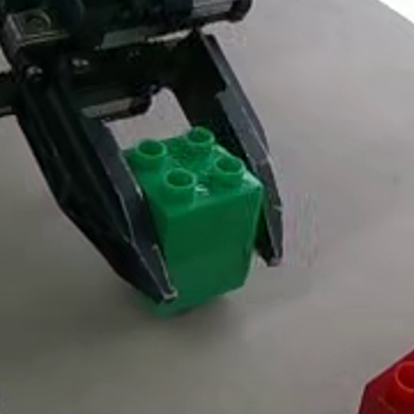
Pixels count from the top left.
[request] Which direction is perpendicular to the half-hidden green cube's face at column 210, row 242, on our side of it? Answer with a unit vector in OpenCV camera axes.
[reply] x=0.51, y=0.54, z=-0.67
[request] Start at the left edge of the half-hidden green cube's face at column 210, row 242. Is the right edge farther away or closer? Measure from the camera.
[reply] Farther away
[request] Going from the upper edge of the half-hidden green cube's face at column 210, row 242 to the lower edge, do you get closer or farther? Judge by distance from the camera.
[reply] Farther
